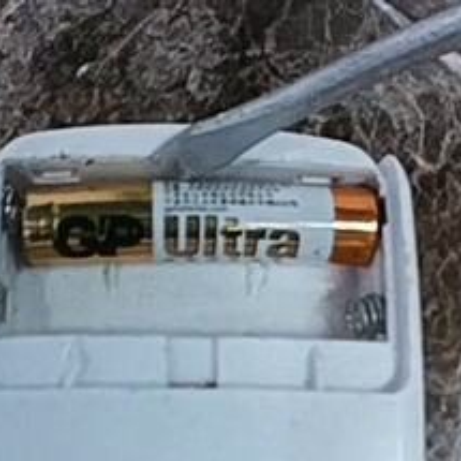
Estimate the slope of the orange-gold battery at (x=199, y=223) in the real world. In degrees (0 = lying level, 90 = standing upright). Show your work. Ends: left (x=16, y=229); right (x=382, y=228)
Axis, right to left (right, down, forward): x=-1.00, y=0.00, z=-0.09
Up: x=0.11, y=-0.33, z=-0.94
Result: 1°.
